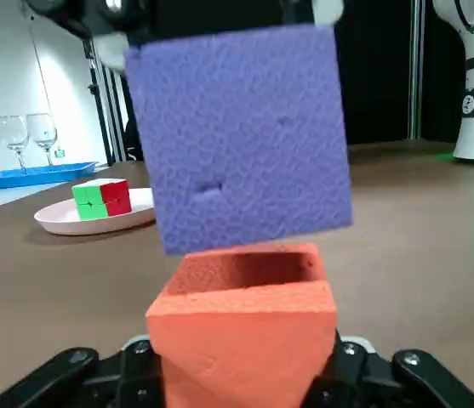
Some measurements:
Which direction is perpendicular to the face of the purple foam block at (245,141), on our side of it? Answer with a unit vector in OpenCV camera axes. [-0.03, 0.16, -0.99]
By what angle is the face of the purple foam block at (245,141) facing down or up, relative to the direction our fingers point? down by 3°
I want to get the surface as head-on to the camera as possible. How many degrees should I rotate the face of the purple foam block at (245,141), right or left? 0°
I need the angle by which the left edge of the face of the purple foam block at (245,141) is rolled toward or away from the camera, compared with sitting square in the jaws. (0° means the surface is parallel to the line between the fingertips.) toward the camera by 5°
